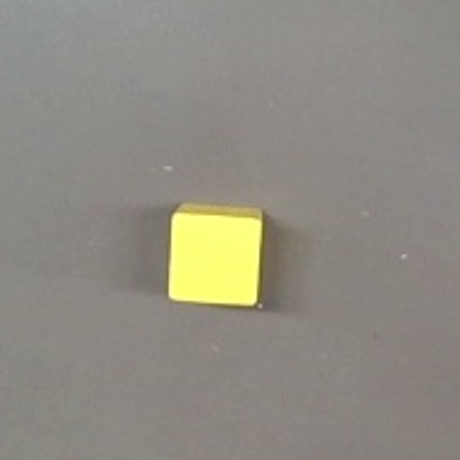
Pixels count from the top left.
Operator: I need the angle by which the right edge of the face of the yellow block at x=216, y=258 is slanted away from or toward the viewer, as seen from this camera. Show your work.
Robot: Normal (right, down, forward): [-0.09, 0.09, -0.99]
Result: 6° toward the viewer.
